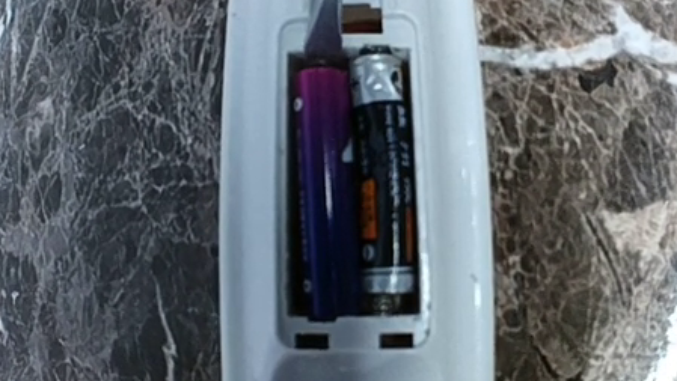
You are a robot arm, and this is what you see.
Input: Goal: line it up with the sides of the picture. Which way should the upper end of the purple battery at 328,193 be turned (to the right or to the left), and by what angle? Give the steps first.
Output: Ends: upper 322,66; lower 335,319
Result: Turn it right by 3°.
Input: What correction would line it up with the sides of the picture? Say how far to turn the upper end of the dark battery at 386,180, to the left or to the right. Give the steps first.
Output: Ends: upper 378,46; lower 391,313
Result: Turn it right by 3°.
